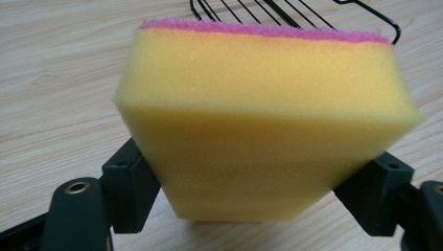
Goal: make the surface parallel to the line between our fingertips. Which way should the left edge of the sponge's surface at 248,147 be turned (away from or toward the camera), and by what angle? Turn it toward the camera by 2°.
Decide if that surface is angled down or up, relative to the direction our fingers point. Down.
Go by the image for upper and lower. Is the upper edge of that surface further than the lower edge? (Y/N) N
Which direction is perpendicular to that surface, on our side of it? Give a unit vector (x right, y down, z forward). (-0.03, 0.82, -0.57)
